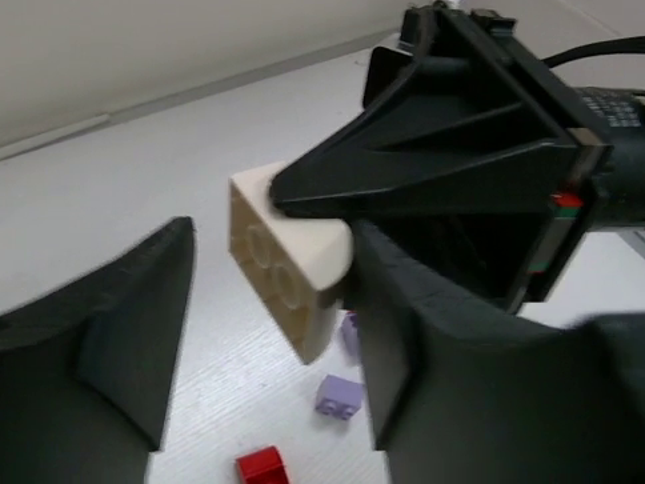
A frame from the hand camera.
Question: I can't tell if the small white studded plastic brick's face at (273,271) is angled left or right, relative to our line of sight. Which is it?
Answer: left

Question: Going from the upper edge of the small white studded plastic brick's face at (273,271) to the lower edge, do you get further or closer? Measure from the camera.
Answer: further

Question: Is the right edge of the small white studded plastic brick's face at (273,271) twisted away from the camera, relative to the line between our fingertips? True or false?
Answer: false

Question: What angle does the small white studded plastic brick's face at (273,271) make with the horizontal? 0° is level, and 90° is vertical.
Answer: 86 degrees

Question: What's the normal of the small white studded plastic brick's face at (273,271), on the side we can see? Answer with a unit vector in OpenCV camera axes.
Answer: [-0.79, 0.33, -0.52]

